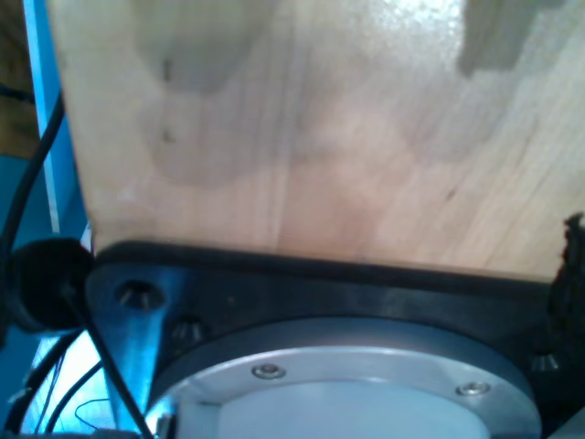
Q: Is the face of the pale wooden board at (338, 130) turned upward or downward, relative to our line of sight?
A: Downward
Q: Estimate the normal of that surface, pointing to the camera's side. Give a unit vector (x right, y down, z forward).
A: [-0.02, 0.71, -0.70]
